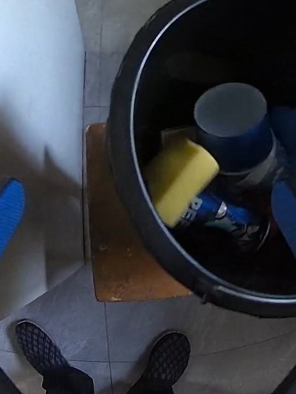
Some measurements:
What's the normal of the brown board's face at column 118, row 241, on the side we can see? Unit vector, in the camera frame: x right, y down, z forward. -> (0.07, -0.09, -0.99)
